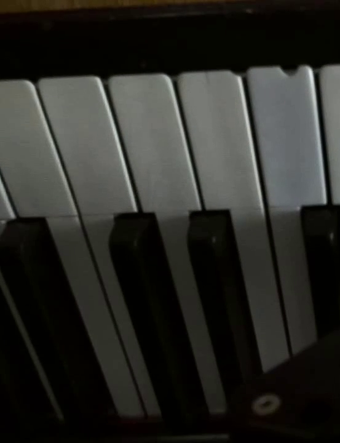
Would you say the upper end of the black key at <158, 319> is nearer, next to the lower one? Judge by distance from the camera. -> Yes.
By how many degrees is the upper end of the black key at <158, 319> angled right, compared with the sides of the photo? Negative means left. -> -17
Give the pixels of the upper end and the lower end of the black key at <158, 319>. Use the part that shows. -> <125, 214> and <191, 425>
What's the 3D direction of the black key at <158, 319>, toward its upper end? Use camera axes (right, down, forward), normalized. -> (-0.23, -0.92, -0.31)
